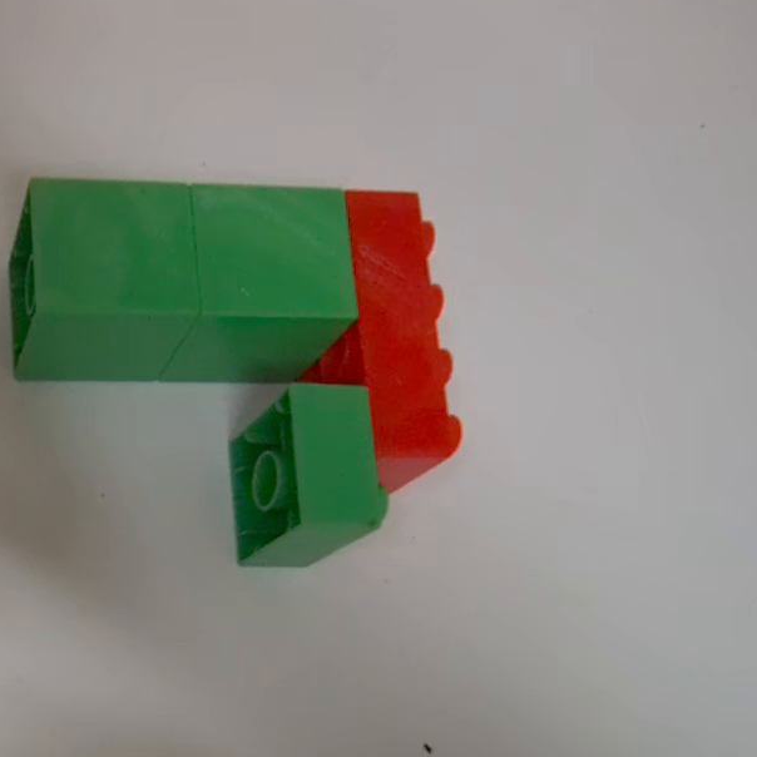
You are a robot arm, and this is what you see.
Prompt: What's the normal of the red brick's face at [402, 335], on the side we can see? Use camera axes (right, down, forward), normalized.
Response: [0.51, -0.44, -0.74]

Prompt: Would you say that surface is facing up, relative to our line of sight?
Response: Yes

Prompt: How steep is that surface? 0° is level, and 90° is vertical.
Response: 1°

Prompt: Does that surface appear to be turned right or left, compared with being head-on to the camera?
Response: Right

